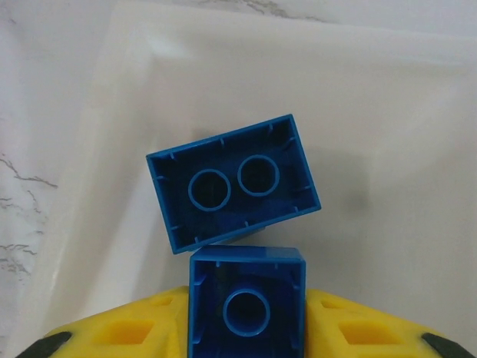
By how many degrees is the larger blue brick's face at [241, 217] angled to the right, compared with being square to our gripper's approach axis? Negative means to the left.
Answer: -1
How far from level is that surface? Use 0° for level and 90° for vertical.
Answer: 3 degrees.
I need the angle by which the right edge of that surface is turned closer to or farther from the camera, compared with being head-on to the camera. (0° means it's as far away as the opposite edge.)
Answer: Closer by 2 degrees.
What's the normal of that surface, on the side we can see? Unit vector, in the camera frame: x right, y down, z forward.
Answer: [-0.04, -0.22, -0.98]
